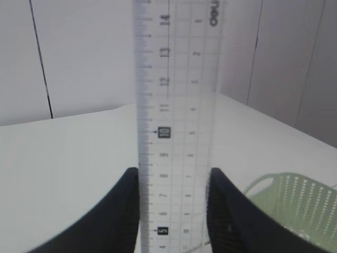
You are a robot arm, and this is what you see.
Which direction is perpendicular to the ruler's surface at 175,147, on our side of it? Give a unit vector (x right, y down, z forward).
(0.08, 0.41, -0.91)
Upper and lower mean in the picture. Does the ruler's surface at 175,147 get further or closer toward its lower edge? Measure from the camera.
further
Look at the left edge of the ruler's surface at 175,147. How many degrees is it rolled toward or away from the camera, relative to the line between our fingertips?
toward by 5 degrees
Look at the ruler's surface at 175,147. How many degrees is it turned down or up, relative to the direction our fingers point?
down by 2 degrees
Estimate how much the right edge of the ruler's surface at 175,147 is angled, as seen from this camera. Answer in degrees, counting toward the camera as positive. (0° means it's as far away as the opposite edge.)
-7
